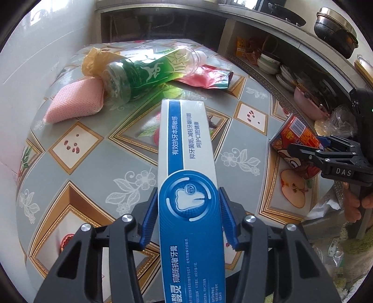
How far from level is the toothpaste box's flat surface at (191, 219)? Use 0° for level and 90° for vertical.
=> 5 degrees
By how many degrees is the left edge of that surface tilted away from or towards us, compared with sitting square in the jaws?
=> 4 degrees towards us
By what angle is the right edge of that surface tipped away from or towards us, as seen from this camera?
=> 6 degrees away from us
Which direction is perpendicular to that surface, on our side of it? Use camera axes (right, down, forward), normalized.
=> x=0.08, y=-0.53, z=-0.84
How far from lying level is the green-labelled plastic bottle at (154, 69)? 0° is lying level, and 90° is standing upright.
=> 2 degrees
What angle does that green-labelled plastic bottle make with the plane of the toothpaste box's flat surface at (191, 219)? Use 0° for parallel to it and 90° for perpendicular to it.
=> 3 degrees
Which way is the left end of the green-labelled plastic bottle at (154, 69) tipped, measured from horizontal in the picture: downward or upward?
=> Downward
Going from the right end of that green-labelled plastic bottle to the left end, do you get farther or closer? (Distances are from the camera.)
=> Closer
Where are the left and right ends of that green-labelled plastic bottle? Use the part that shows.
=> (106, 90) and (206, 55)
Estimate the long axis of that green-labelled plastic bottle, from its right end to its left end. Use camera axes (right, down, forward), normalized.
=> x=-0.65, y=0.58, z=-0.49
